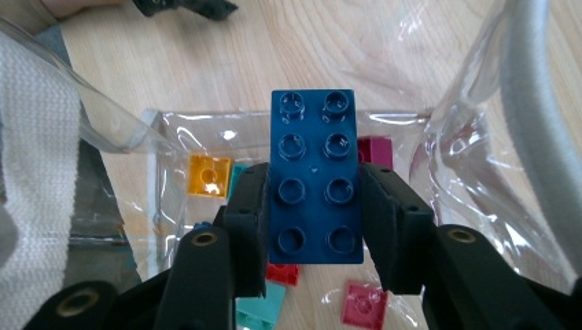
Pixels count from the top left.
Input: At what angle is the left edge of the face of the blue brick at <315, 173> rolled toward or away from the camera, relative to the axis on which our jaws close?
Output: Away by 4°.
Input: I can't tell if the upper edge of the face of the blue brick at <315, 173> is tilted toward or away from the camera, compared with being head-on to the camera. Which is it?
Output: Away.
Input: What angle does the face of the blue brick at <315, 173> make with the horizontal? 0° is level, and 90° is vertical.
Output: 10°.
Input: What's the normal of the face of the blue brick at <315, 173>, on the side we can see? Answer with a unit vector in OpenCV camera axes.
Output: x=-0.06, y=-0.26, z=-0.97
